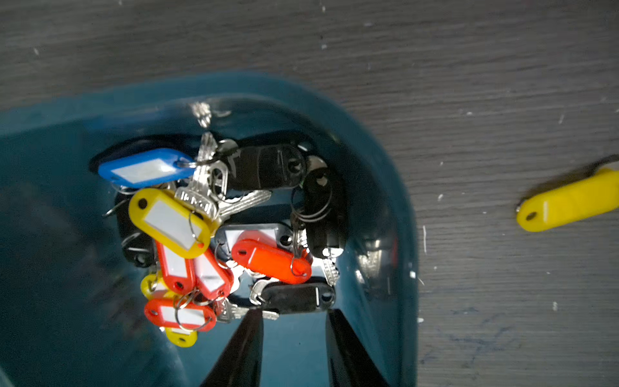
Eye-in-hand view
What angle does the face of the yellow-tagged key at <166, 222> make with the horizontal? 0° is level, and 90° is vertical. 14 deg
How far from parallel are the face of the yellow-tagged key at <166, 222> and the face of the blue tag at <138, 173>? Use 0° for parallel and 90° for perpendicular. 29 deg
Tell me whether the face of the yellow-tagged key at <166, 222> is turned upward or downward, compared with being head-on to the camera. down
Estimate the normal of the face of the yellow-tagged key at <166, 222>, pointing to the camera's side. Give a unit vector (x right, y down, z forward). (0.14, 0.17, -0.97)
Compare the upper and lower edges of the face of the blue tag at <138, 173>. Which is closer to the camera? upper
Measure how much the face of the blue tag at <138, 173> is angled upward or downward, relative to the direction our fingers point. 13 deg down
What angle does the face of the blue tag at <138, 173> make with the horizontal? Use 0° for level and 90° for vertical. 23 deg
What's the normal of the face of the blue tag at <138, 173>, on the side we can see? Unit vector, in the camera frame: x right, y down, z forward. (0.10, 0.63, -0.77)
